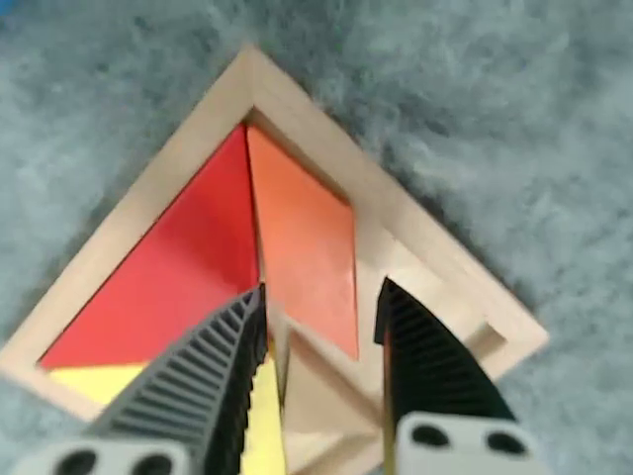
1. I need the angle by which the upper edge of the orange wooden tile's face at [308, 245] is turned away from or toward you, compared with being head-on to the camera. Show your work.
Normal (right, down, forward): [0.02, 0.42, -0.91]
Result: toward me by 26 deg
